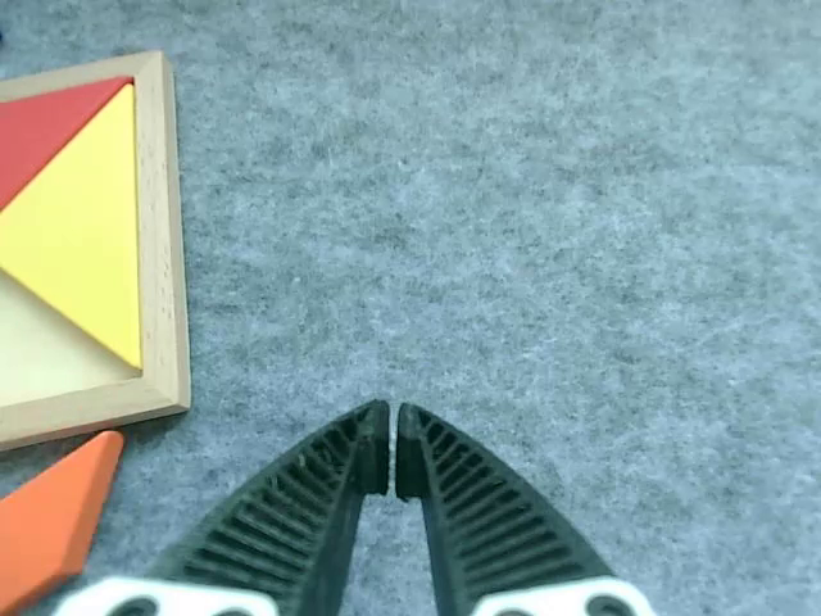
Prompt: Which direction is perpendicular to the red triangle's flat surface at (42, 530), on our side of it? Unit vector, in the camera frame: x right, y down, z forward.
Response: (-0.04, -0.34, -0.94)

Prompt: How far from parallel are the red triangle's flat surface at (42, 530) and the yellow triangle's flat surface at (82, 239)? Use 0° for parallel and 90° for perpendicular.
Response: 1 degree.

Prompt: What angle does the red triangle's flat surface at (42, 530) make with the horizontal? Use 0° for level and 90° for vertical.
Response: 3 degrees.

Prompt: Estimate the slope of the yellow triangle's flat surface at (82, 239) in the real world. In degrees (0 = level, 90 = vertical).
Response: 2 degrees.

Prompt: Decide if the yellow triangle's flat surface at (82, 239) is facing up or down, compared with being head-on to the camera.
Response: Up.

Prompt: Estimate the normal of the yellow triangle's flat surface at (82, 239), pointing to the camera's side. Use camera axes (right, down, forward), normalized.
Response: (-0.06, -0.35, -0.94)

